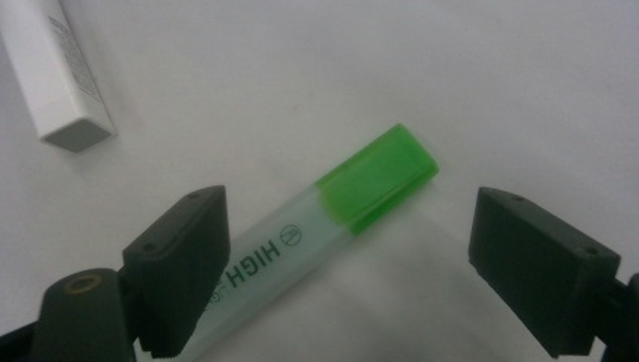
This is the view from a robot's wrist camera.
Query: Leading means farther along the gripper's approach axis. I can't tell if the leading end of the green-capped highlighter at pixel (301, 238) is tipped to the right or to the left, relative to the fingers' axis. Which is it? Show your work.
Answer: Ends: right (415, 139); left (171, 351)
Axis, left to right (right, down, forward): [0.76, -0.64, 0.13]
Fingers: [-0.01, -0.31, 0.95]
Result: right
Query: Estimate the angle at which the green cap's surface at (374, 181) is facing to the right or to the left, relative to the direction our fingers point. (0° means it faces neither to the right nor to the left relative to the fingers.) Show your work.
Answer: Normal (right, down, forward): [-0.02, -0.25, -0.97]
Fingers: [-0.01, -0.31, 0.95]
Result: 2° left
